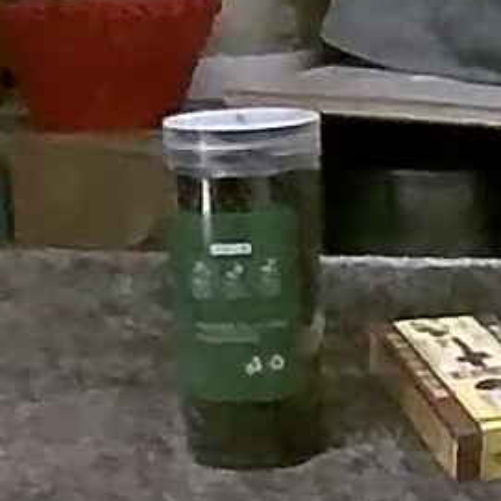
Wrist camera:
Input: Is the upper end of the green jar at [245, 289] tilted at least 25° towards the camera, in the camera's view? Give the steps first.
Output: Ends: upper [248, 108]; lower [248, 469]
Axis, lower to upper (right, down, forward): x=0.00, y=-0.98, z=-0.21
Result: no
